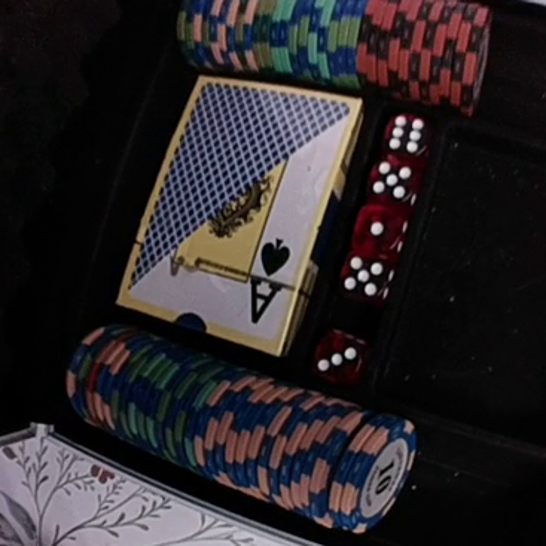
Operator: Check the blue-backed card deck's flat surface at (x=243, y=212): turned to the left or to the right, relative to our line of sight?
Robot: left
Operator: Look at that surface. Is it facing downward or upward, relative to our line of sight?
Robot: up
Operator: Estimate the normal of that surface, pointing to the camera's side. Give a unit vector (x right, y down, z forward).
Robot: x=-0.28, y=-0.19, z=-0.94
